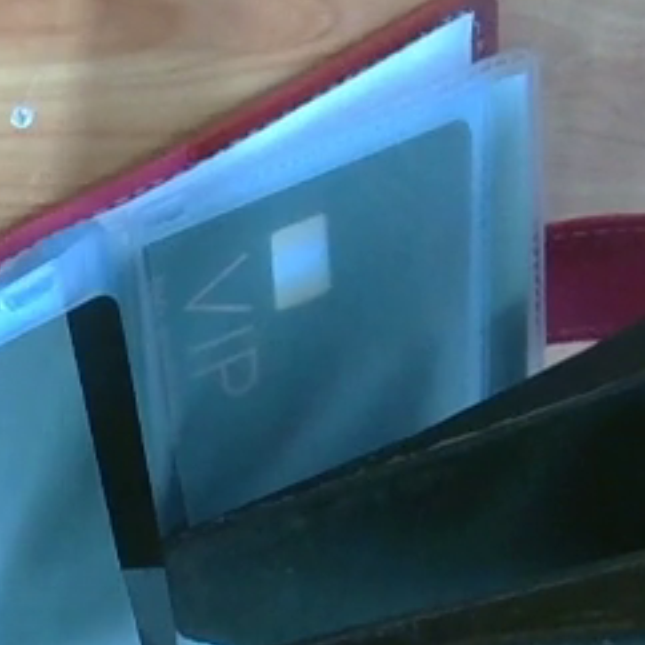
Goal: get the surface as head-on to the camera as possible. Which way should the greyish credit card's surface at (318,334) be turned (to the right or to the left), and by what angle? turn it 47° to the left
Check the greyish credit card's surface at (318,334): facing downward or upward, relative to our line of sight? downward
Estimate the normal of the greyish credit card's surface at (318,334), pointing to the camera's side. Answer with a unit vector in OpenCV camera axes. [0.73, 0.12, -0.68]
